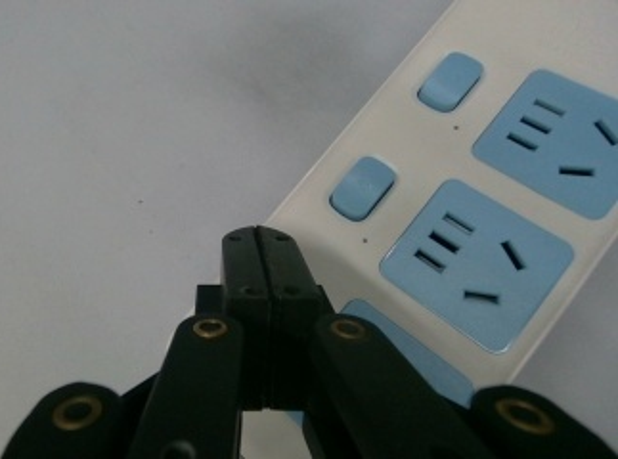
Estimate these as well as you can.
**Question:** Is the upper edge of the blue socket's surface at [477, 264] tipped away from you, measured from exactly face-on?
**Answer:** Yes.

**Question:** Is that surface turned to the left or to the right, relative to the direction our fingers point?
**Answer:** Left.

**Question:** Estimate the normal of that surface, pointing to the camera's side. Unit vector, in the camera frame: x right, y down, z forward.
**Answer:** [0.01, -0.31, -0.95]

